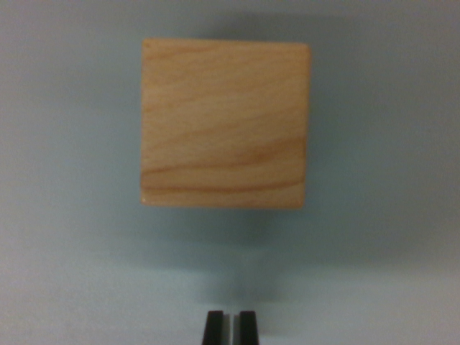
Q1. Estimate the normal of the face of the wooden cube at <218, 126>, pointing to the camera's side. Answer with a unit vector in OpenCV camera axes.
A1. (0.05, 0.12, -0.99)

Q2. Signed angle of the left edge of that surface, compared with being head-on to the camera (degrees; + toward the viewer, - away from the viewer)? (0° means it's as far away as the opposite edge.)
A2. 1

